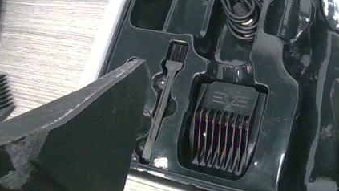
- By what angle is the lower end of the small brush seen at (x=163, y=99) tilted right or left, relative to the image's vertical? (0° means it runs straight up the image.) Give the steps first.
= Ends: lower (x=145, y=160); upper (x=180, y=41)
Result: Left by 16 degrees.
